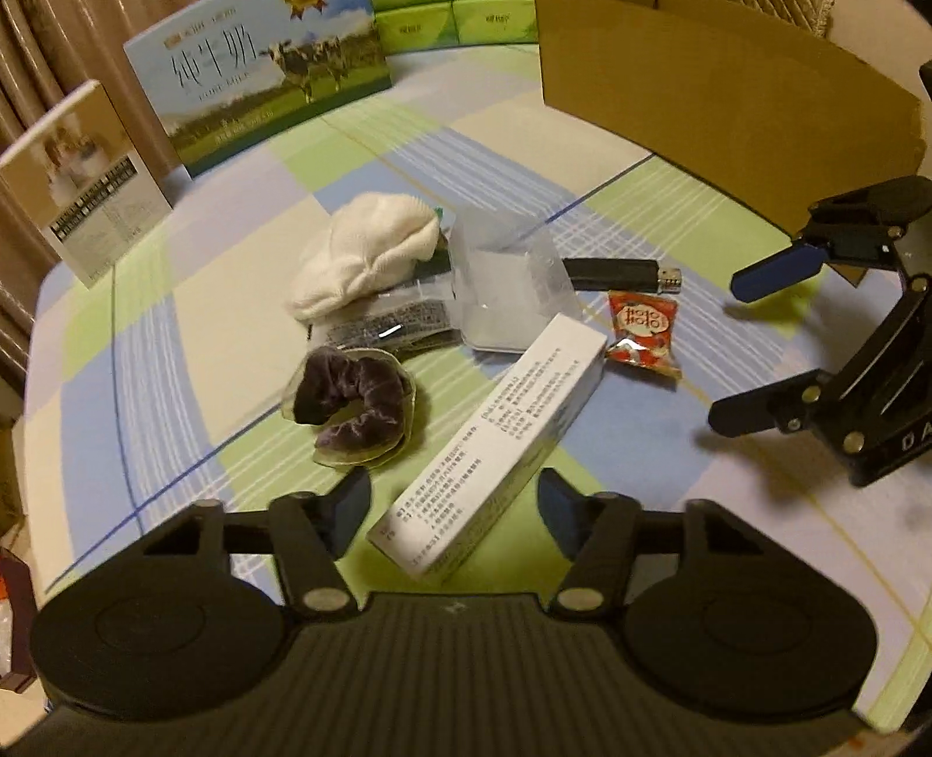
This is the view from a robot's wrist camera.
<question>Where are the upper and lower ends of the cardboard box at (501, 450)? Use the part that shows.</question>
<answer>(594, 327) and (401, 568)</answer>
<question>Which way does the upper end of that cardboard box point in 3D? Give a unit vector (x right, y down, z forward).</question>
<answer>(0.62, -0.71, 0.33)</answer>
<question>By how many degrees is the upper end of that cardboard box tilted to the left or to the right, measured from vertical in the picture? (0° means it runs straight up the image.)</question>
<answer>Right by 39 degrees</answer>
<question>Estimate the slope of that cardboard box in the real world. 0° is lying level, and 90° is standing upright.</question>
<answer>0 degrees</answer>
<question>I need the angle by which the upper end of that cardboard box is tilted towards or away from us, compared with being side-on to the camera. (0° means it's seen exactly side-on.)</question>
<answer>Away by 17 degrees</answer>
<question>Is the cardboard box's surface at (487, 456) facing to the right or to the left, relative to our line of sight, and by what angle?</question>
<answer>Left by 5 degrees</answer>
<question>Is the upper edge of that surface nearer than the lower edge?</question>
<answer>Nope</answer>
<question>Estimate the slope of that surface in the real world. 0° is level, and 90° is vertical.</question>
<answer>2 degrees</answer>
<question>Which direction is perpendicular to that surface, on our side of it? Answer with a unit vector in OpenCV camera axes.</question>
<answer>(-0.13, -0.53, -0.84)</answer>
